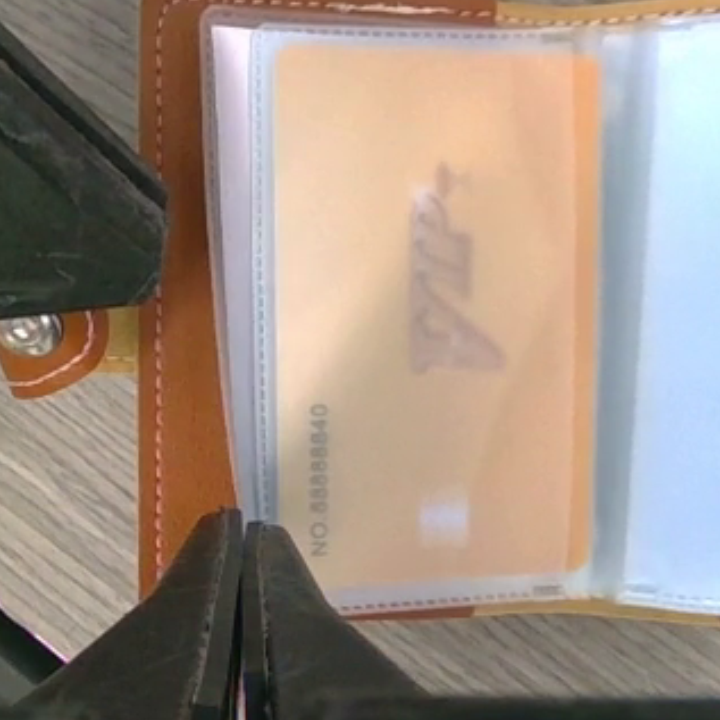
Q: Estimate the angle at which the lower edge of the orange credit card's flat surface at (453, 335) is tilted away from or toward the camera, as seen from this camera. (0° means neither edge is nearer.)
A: 2° away.
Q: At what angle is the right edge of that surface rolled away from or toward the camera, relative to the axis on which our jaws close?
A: 7° away.
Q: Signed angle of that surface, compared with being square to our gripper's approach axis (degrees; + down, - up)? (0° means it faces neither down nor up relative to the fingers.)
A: -43
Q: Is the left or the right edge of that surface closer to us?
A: Left.
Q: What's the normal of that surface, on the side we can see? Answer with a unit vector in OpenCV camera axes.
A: (0.22, 0.06, -0.97)
